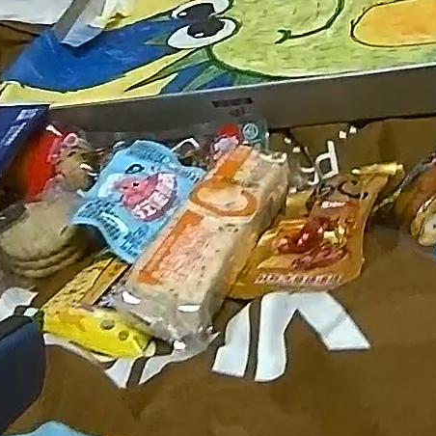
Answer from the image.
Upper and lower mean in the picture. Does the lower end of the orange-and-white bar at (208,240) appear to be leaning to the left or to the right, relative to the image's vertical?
to the left
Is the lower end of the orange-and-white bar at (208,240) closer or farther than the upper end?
closer
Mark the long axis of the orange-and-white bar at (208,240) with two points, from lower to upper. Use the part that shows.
(147,331) and (269,148)
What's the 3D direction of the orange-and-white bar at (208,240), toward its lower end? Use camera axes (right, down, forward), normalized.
(-0.38, 0.56, -0.73)
